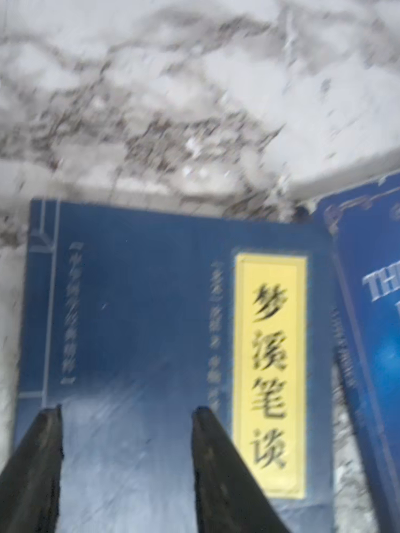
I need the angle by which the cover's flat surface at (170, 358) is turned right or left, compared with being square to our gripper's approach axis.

Right by 13 degrees.

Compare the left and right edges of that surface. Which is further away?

Right.

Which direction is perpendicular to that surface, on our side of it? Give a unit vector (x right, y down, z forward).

[0.39, -0.03, -0.92]

